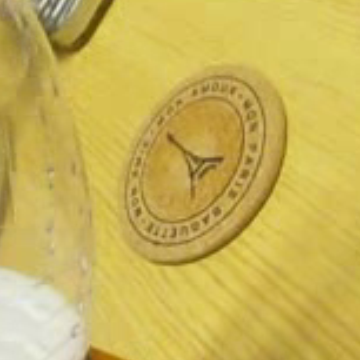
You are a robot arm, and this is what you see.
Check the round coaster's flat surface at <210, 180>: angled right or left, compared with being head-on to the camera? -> left
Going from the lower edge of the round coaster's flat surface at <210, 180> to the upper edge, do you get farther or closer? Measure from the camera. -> farther
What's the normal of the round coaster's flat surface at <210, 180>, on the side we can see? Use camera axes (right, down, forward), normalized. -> x=-0.64, y=-0.41, z=-0.64
